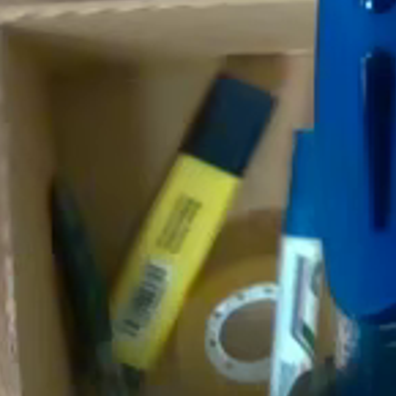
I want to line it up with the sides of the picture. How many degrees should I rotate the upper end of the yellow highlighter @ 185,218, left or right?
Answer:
Turn it left by 26 degrees
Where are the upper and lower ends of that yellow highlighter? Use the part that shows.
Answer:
250,84 and 115,361
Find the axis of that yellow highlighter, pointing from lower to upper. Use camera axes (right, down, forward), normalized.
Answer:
[0.43, -0.90, 0.01]
